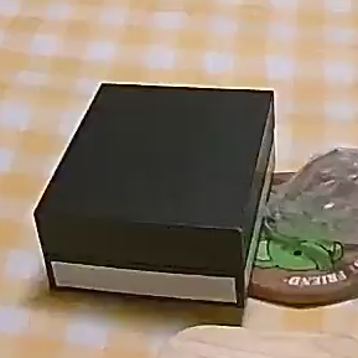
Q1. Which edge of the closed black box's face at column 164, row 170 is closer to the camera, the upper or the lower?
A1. lower

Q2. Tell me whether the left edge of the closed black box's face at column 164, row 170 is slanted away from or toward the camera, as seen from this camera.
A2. away

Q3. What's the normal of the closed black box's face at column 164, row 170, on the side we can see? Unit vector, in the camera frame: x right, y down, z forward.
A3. [-0.08, -0.78, -0.62]

